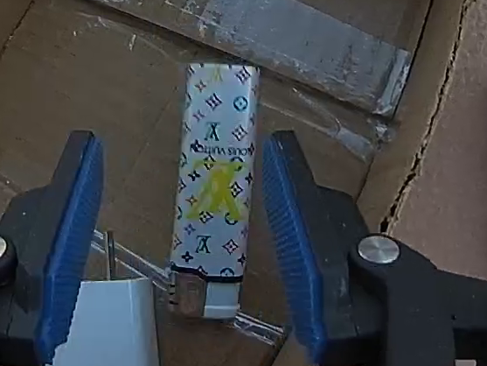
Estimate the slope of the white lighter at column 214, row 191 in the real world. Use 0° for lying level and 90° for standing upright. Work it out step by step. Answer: Ends: upper column 226, row 63; lower column 201, row 318
Axis, lower to upper (right, down, forward): (0.07, -0.99, 0.13)
Up: (-0.08, -0.14, -0.99)
Result: 0 deg.
